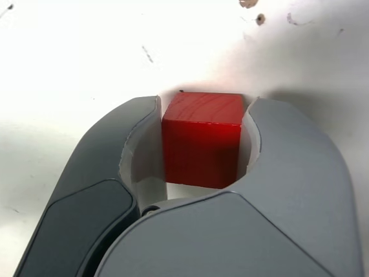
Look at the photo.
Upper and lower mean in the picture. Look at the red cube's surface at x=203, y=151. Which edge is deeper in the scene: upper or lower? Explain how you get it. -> Normal (right, down, forward): (-0.17, 0.47, -0.87)
Result: the lower edge
